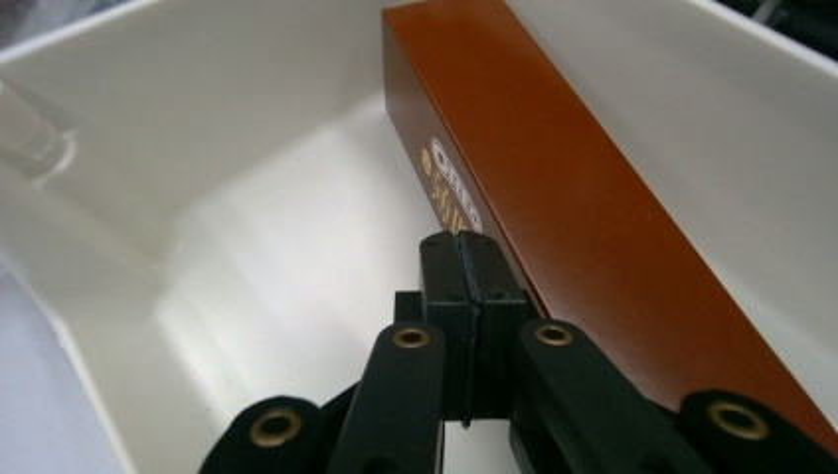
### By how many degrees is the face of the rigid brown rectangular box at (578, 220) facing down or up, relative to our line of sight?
33 degrees up

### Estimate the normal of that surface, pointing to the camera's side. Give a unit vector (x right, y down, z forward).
(0.02, -0.48, -0.88)

